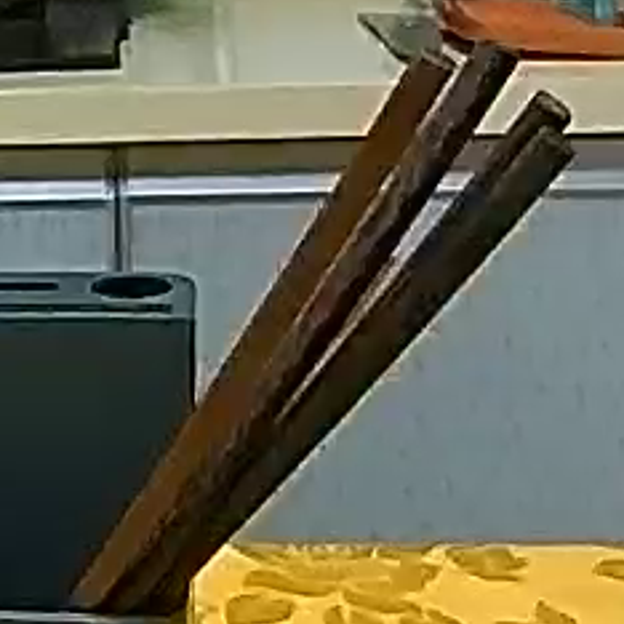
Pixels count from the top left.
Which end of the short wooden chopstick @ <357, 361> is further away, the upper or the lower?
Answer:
lower
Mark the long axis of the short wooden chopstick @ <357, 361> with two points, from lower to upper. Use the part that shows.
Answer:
<139, 606> and <566, 110>
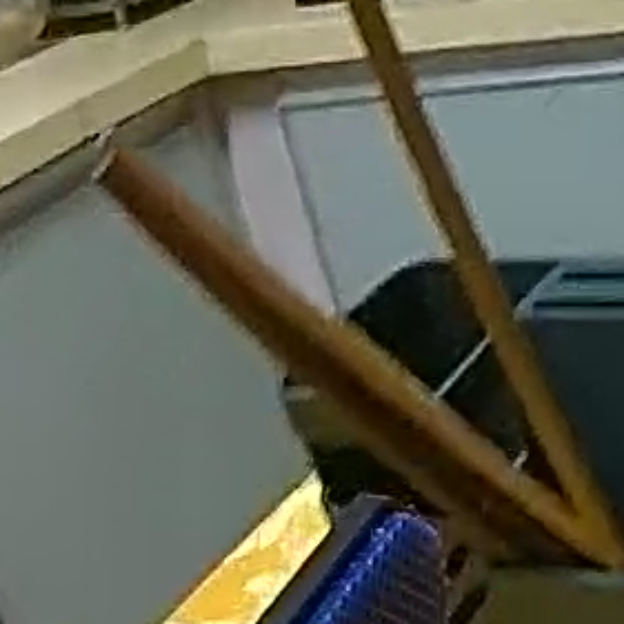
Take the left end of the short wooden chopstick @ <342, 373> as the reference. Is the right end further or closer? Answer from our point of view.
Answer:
further
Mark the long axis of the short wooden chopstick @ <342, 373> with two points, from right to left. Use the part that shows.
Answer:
<597, 577> and <103, 152>
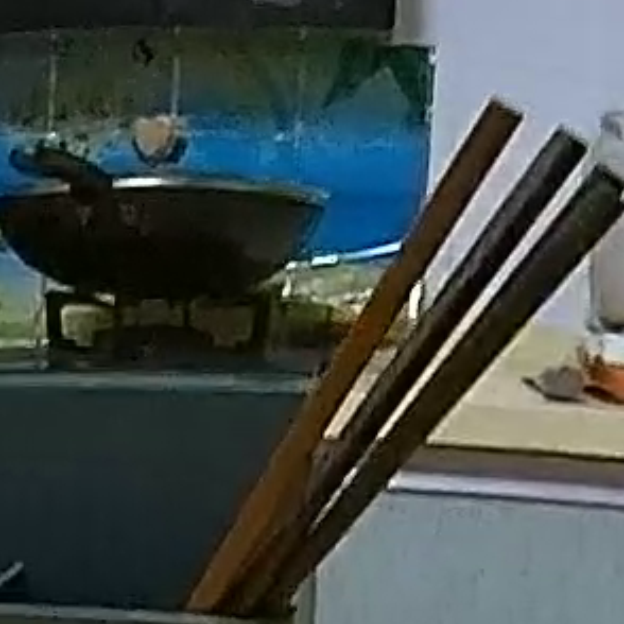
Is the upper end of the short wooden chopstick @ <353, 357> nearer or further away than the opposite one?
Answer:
nearer
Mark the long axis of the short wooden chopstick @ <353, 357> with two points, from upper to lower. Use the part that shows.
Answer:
<508, 102> and <200, 617>
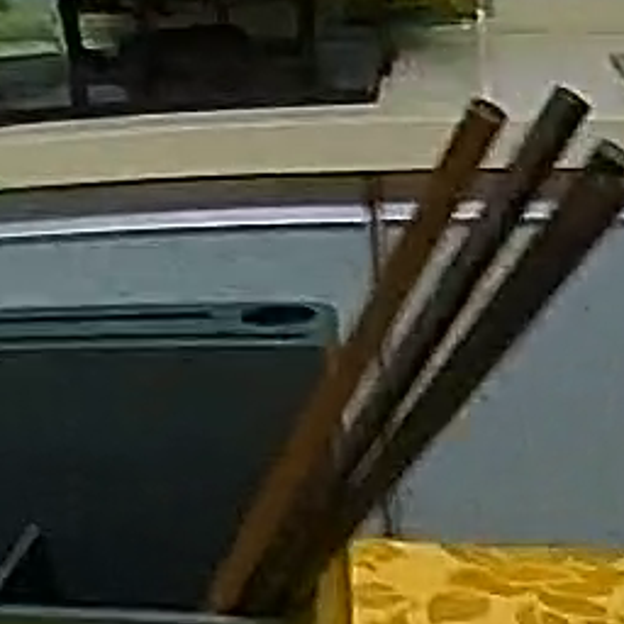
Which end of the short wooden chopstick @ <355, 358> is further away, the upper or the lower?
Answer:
lower
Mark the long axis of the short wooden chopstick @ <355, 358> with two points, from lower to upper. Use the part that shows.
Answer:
<217, 615> and <489, 101>
